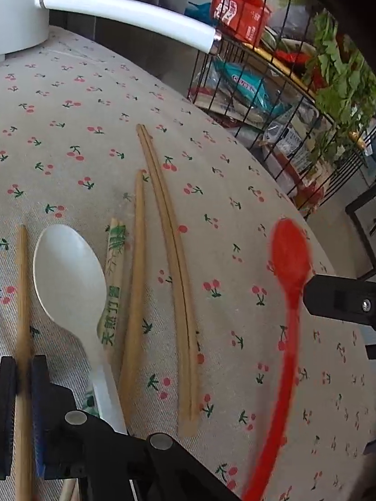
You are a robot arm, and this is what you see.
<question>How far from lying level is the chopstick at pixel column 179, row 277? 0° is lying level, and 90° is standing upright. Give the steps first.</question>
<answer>Ends: upper column 139, row 124; lower column 185, row 436
Axis, lower to upper (right, down, forward): (-0.17, -0.85, 0.50)
Up: (0.46, -0.50, -0.73)
Result: 1 deg</answer>
